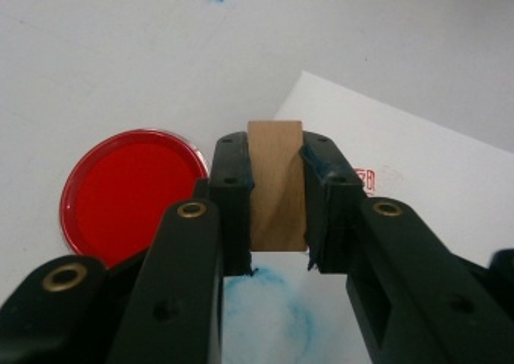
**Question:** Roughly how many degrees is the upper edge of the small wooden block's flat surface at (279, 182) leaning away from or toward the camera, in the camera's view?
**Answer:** 2 deg away.

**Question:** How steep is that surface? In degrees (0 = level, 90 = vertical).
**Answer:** 19 deg.

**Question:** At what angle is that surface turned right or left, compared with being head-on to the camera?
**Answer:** 7 deg right.

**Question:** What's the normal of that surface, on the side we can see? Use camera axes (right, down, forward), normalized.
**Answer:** (0.05, -0.03, -1.00)

